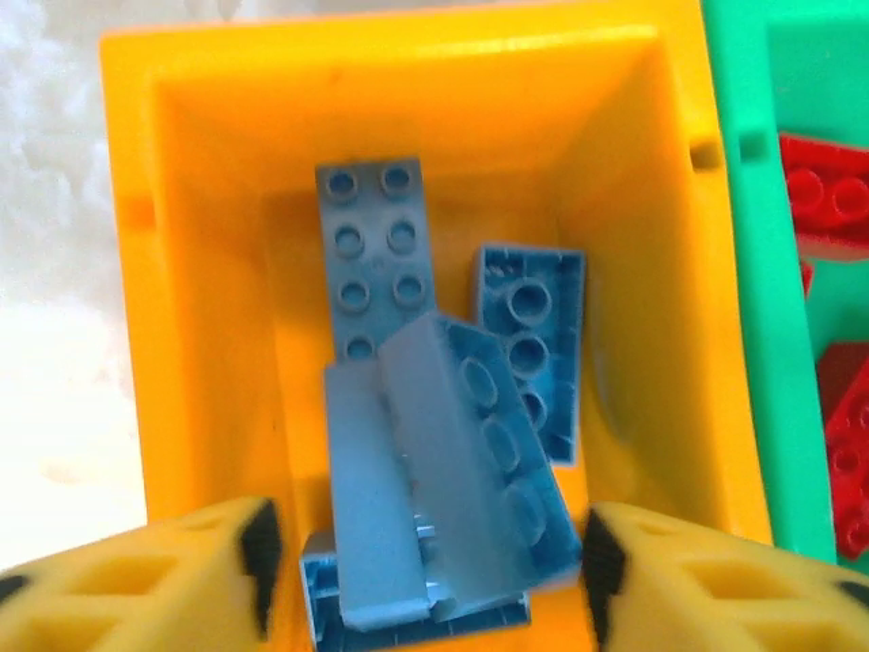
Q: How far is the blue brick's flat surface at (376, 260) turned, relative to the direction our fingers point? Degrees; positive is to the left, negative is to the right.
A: -6
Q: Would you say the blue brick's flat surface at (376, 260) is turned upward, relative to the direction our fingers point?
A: Yes.
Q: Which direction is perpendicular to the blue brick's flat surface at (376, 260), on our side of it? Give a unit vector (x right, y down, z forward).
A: (0.11, -0.04, -0.99)
